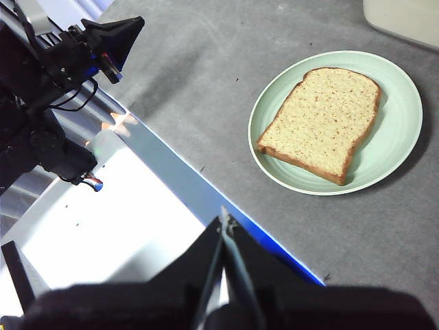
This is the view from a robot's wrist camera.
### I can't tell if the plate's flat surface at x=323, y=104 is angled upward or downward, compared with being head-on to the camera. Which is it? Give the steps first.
Normal (right, down, forward): [-0.36, -0.41, -0.84]
Result: Up.

